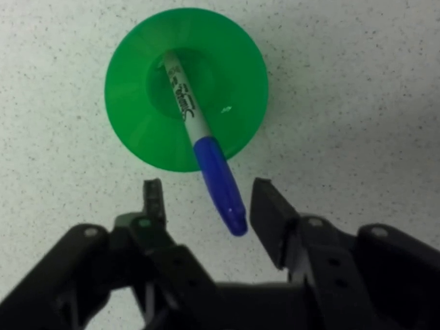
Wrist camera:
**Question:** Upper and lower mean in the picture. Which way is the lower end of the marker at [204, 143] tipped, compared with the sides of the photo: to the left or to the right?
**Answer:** to the right

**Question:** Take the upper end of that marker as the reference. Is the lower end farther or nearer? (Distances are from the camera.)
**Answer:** nearer

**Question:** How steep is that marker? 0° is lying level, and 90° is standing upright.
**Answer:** 56 degrees

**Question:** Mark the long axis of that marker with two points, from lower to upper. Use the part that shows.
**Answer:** [242, 235] and [166, 52]

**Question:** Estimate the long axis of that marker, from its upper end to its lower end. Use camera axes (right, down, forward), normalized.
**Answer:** [0.30, 0.72, -0.62]

